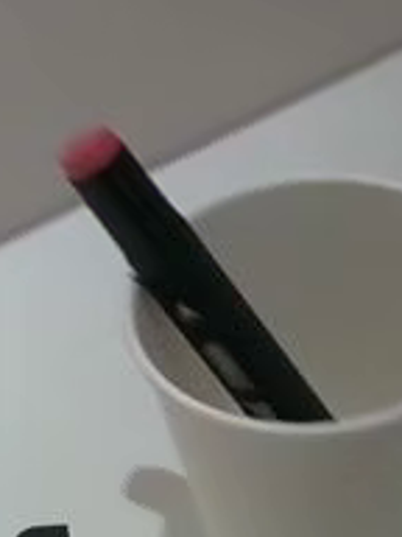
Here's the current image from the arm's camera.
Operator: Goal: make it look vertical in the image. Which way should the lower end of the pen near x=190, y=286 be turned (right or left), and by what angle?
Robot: turn it 38° left
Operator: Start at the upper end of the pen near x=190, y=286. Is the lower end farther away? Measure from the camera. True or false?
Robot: true
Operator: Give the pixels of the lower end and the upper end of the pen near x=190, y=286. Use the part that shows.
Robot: x=306, y=437 and x=75, y=137
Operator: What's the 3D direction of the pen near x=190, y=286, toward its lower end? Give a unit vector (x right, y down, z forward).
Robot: (0.55, 0.72, 0.43)
